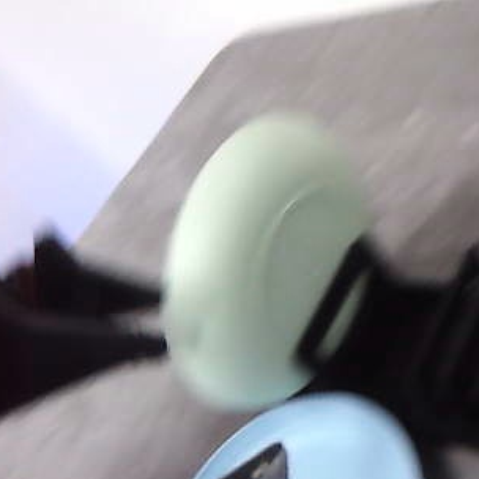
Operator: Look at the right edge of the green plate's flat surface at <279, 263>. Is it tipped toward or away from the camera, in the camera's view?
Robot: Away from the camera
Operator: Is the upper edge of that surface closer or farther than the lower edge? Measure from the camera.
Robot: Closer
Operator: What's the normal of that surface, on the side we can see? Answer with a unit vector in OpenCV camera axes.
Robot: (0.76, 0.22, -0.61)
